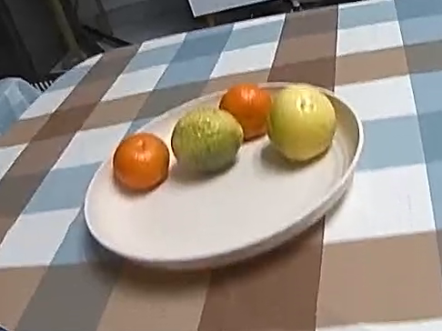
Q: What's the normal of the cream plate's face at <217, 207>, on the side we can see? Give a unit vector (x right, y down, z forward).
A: x=-0.30, y=-0.79, z=-0.53
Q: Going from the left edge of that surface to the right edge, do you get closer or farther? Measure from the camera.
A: Closer.
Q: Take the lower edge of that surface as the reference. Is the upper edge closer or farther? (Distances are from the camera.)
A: Farther.
